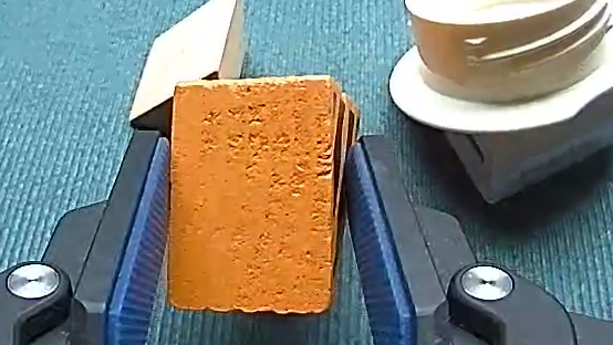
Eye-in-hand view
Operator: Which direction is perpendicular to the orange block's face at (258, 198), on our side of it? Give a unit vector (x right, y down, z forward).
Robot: x=-0.11, y=0.02, z=-0.99
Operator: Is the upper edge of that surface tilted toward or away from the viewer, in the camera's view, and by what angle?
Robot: 3° toward the viewer
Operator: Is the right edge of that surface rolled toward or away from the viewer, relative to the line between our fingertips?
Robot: toward the viewer
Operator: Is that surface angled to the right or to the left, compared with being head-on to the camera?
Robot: to the left
